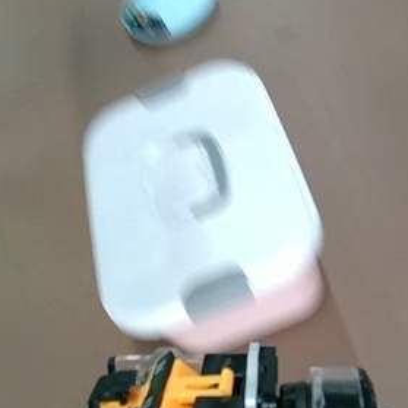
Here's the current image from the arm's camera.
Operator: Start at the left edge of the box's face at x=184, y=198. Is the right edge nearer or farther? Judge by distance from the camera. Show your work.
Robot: Normal (right, down, forward): (-0.37, -0.55, -0.75)
Result: Nearer.
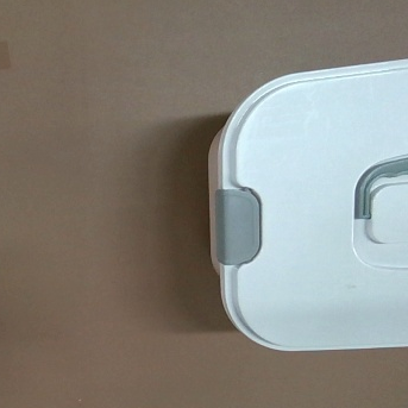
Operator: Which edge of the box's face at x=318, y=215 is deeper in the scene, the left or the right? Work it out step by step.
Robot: Normal (right, down, forward): (0.28, 0.11, -0.95)
Result: The right edge.
